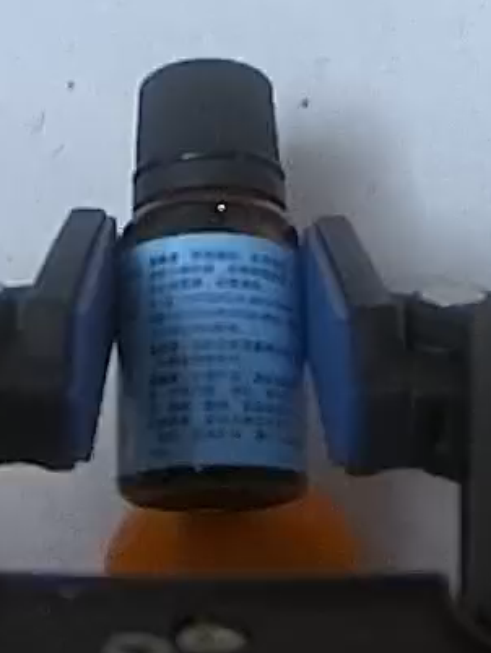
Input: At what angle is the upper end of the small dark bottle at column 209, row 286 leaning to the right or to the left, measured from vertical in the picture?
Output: to the left by 2°
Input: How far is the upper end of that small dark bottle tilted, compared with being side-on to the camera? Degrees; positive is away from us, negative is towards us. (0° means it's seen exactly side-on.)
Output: 27
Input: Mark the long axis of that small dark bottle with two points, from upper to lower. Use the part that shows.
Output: column 201, row 60 and column 218, row 510
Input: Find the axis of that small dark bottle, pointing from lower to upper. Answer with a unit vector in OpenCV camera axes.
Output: [-0.05, -0.91, 0.40]
